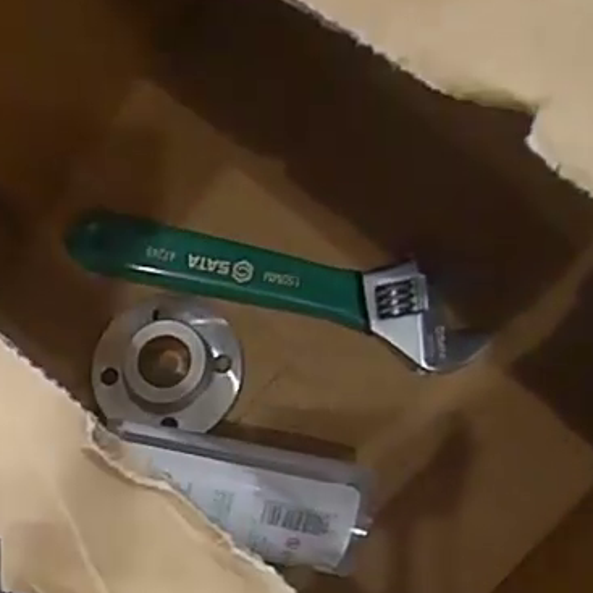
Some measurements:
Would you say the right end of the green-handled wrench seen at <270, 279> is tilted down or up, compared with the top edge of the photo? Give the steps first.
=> Ends: right <491, 334>; left <67, 233>
Result: Down.
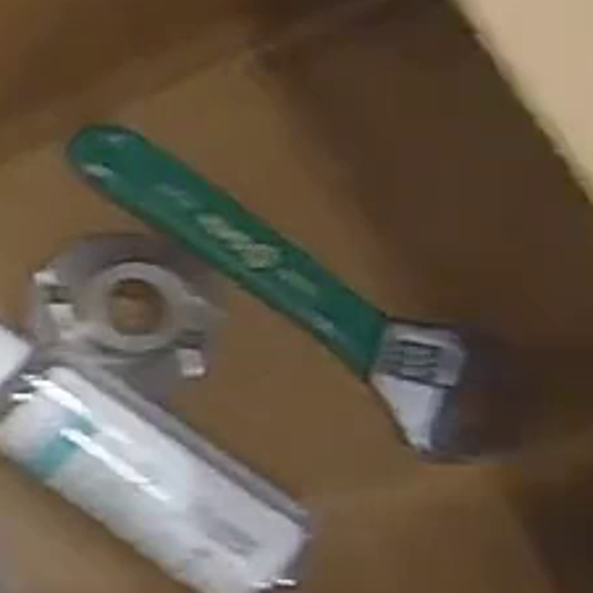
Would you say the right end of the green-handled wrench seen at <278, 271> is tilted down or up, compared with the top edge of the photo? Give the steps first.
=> Ends: right <497, 431>; left <78, 131>
Result: Down.
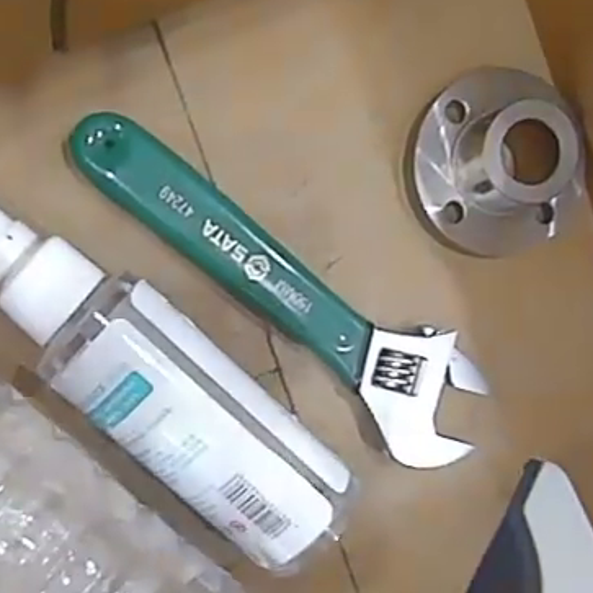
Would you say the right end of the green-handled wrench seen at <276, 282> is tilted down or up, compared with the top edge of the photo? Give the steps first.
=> Ends: right <478, 444>; left <76, 125>
Result: Down.
